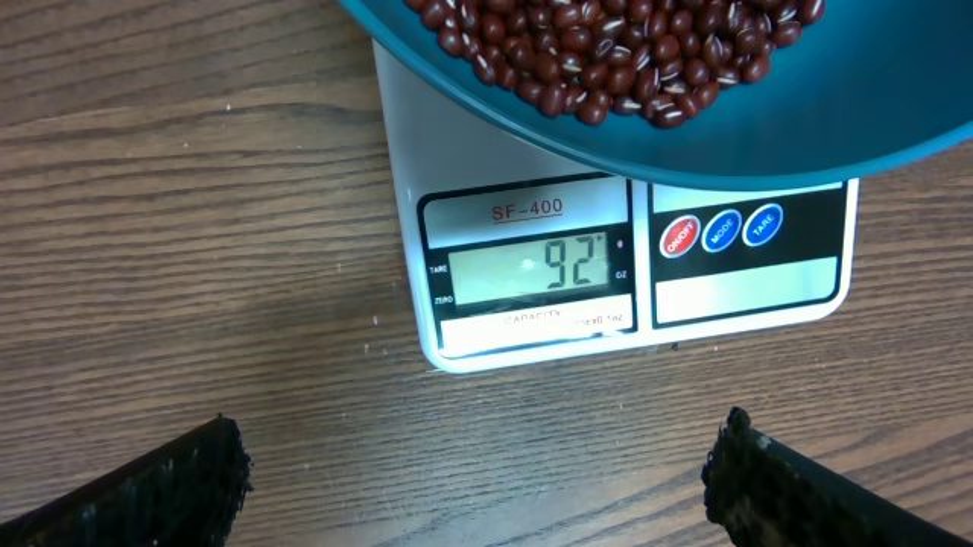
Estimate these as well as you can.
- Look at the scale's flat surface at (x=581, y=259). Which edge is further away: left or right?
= Right
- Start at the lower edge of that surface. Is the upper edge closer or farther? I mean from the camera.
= Closer
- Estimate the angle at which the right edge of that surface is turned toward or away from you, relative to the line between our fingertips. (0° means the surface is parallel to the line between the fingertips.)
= Away by 4°
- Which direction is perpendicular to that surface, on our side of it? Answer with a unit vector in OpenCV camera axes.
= (0.07, 0.23, -0.97)
